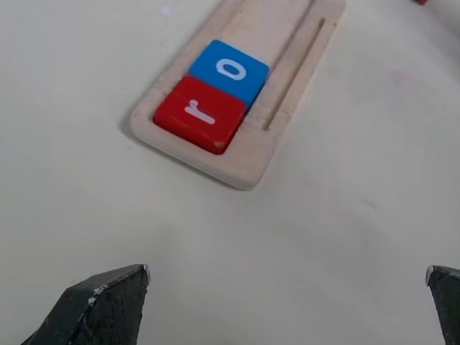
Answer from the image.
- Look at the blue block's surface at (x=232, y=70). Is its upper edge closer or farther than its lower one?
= farther
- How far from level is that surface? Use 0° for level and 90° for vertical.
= 2 deg
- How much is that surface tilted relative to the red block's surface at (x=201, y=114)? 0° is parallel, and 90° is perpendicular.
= 1 deg
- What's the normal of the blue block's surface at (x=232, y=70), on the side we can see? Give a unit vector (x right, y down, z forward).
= [0.26, -0.59, -0.77]
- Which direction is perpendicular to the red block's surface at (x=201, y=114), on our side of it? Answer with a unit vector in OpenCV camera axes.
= [0.24, -0.59, -0.77]
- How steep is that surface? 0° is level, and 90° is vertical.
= 1 deg
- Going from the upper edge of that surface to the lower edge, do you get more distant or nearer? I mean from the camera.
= nearer
